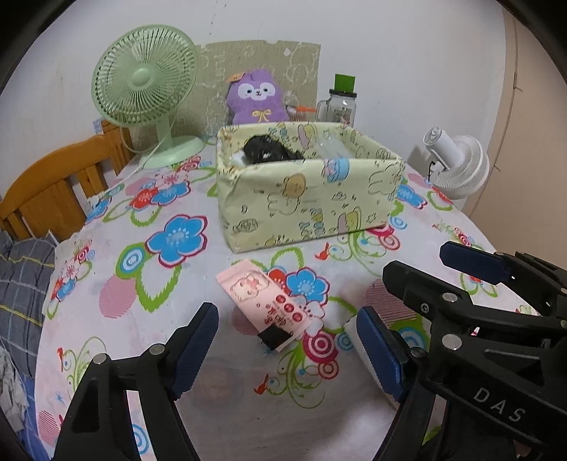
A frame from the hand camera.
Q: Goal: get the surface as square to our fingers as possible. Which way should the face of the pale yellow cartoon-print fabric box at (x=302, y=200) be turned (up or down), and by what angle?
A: turn it up by 34 deg
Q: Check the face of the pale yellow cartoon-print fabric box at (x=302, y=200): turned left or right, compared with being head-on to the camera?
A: right
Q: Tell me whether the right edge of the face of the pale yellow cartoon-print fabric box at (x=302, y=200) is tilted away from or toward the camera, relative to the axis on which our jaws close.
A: away
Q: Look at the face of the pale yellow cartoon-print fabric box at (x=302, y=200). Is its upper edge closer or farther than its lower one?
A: closer
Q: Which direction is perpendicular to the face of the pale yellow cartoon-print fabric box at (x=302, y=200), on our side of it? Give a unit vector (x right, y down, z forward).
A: (0.26, 0.68, -0.68)
